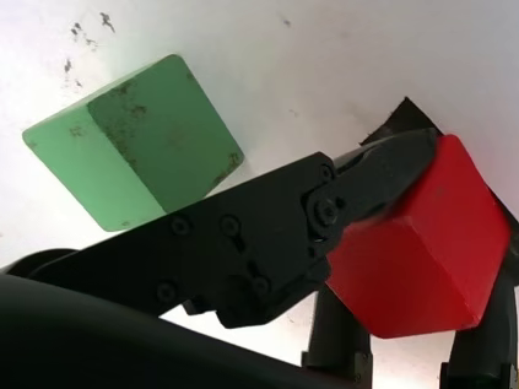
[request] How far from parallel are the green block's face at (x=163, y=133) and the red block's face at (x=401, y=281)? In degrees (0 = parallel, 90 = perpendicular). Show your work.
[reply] Normal (right, down, forward): (0.69, -0.15, -0.71)
Other normal: (-0.46, 0.53, -0.71)
Result: 84 deg
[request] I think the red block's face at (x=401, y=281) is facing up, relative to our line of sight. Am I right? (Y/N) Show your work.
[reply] Normal (right, down, forward): (-0.46, 0.53, -0.71)
Result: N
